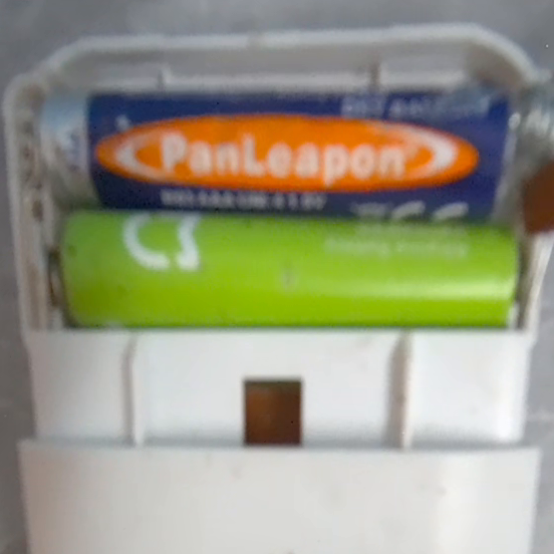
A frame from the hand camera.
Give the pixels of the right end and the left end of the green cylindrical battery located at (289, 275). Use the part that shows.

(517, 287) and (60, 264)

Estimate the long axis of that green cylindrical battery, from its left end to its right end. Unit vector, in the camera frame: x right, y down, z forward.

x=1.00, y=0.04, z=-0.03

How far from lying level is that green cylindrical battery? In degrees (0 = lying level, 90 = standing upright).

4 degrees.

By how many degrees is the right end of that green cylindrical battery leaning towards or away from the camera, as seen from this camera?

Towards by 1 degree.

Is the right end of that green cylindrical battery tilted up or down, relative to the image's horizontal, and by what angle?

Down by 3 degrees.

